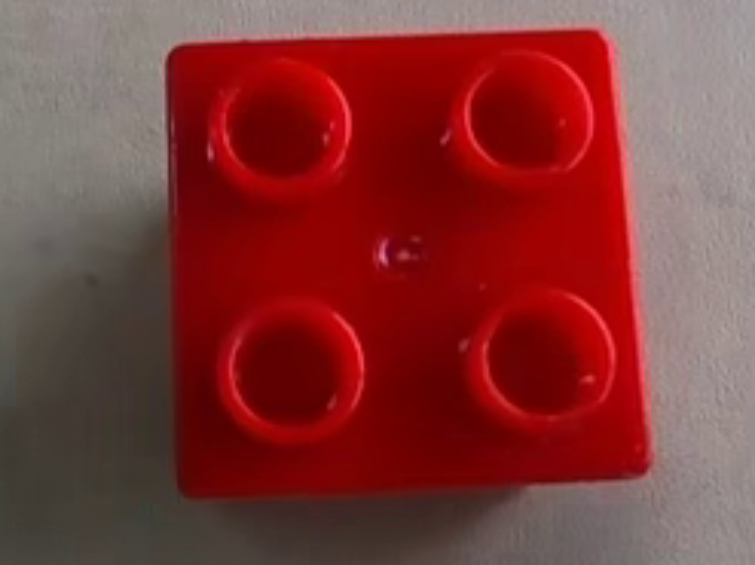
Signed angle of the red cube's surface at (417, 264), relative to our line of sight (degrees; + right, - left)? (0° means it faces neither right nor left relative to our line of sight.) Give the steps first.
Normal (right, down, forward): (0.09, -0.15, -0.98)
Result: 7
